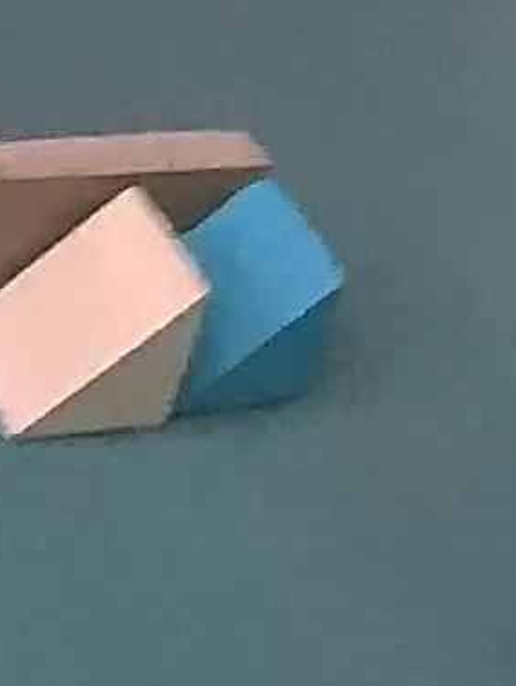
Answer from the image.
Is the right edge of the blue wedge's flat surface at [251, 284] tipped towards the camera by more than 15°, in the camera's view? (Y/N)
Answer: Y
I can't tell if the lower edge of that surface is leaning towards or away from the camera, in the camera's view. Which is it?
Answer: towards
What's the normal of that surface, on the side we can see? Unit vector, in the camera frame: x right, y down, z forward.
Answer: (-0.35, -0.45, -0.82)
